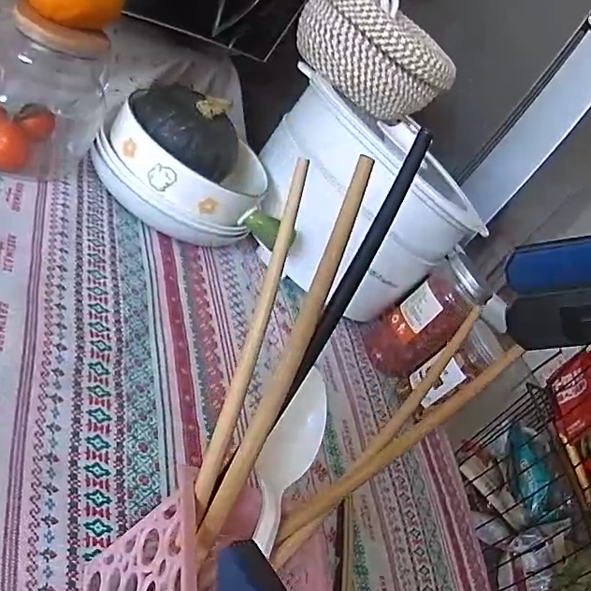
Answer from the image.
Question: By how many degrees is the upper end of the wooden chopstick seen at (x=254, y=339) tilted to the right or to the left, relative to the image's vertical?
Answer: right by 18°

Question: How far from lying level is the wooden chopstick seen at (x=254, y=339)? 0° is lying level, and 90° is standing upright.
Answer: 57°

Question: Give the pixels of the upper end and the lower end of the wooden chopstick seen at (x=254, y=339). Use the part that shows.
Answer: (x=305, y=158) and (x=191, y=517)

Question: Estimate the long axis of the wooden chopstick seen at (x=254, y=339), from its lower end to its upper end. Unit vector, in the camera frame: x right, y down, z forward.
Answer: [0.31, -0.95, -0.07]

